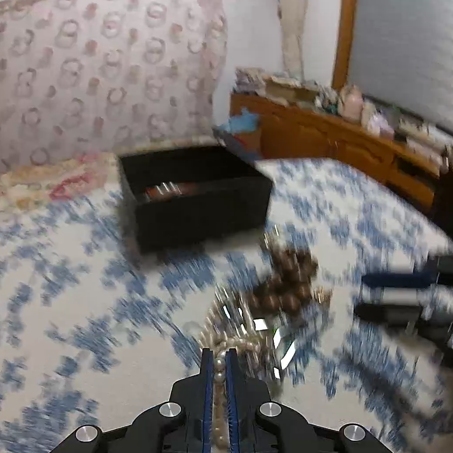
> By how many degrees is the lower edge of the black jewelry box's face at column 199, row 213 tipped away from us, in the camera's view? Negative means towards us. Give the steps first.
Normal (right, down, forward): x=0.43, y=0.54, z=-0.73
Result: 32
